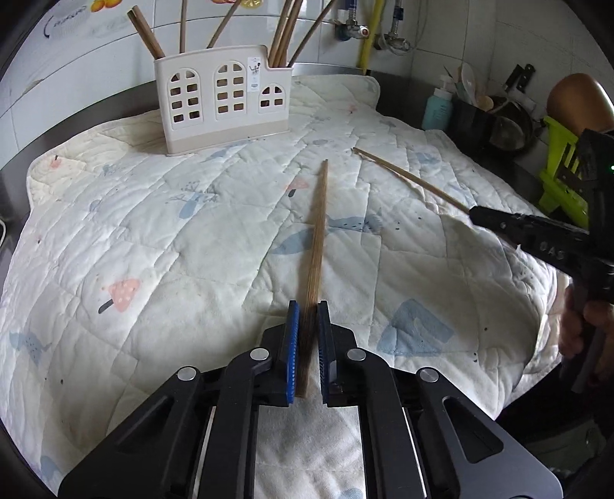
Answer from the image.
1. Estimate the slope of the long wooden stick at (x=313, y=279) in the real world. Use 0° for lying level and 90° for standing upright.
0°.
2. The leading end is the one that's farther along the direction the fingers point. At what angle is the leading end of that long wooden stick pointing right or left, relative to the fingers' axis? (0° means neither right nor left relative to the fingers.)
7° right.
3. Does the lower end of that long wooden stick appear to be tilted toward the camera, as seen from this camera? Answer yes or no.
Yes.
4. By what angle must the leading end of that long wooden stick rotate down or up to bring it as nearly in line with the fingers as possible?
Turn it 31° down.
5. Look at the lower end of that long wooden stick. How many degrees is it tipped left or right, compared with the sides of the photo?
6° left.
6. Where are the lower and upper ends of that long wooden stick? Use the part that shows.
(x=300, y=397) and (x=326, y=159)
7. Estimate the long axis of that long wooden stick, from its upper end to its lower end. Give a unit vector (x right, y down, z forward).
(-0.11, 0.72, -0.69)
